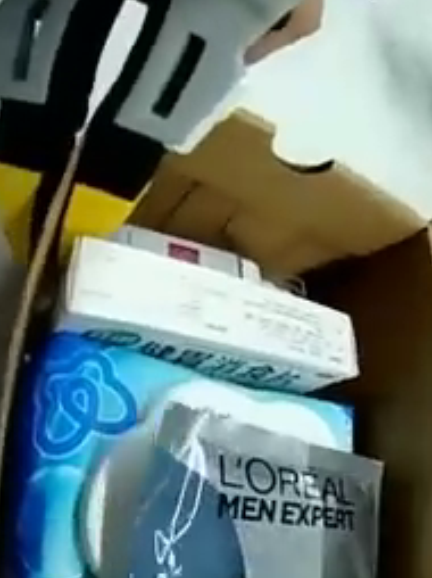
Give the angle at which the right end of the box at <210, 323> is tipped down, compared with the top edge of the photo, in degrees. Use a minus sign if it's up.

17

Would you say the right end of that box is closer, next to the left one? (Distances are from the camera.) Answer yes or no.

No

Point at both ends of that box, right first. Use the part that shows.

<356, 371> and <63, 283>

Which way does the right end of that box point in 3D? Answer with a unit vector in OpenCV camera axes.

x=0.86, y=0.30, z=0.42

